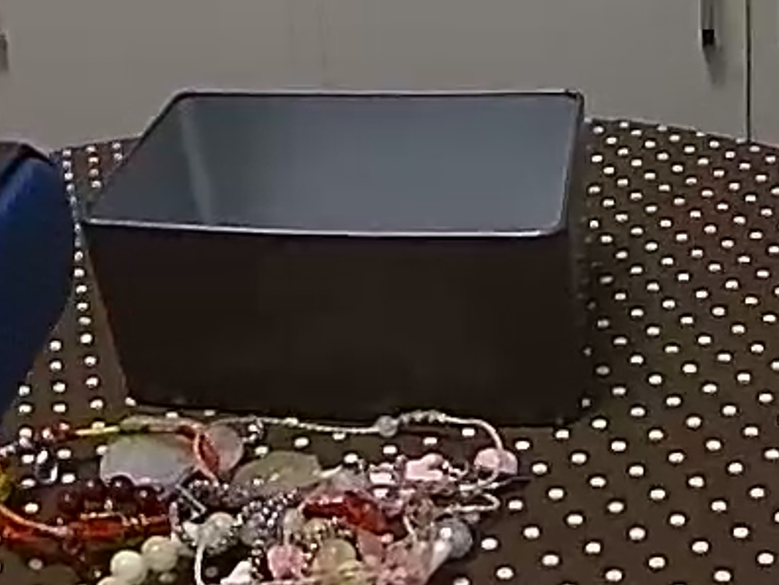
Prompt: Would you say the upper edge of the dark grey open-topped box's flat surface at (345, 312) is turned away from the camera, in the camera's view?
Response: no

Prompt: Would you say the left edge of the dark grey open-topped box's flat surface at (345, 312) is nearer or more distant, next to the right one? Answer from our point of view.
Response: more distant

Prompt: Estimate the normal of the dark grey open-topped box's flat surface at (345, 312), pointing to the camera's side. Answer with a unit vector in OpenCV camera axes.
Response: [-0.18, 0.57, -0.80]

